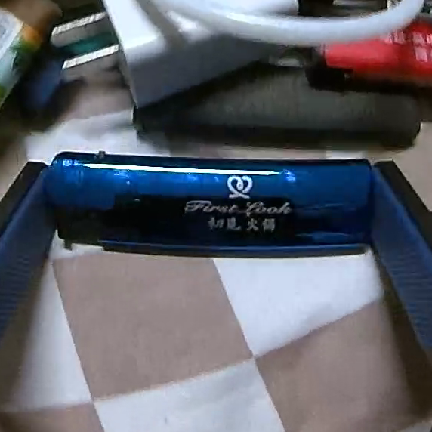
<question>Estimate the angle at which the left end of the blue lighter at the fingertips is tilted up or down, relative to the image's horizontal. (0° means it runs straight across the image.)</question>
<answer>2° up</answer>
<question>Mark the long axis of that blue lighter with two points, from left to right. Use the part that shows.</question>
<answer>(40,195) and (371,209)</answer>
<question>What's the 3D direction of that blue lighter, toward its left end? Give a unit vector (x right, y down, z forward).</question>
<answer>(-1.00, -0.04, -0.01)</answer>
